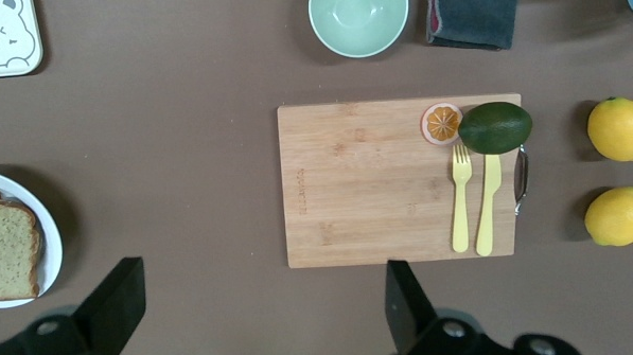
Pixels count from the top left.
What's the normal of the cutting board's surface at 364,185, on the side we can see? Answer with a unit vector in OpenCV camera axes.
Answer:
[0.04, 0.32, -0.95]
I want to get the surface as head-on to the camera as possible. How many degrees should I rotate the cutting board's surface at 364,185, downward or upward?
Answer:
Turn it 20° up.
